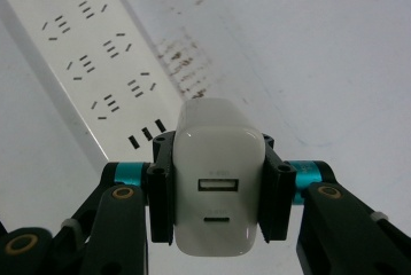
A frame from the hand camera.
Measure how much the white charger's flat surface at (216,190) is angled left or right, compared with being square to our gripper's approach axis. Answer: 0 degrees
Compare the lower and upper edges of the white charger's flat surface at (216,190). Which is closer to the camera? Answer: The upper edge
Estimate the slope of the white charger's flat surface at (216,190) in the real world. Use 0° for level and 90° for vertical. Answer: 16 degrees
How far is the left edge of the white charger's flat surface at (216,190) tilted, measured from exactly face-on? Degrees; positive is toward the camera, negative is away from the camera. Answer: 8
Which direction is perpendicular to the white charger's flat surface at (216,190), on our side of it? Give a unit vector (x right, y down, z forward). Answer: [0.09, 0.27, -0.96]
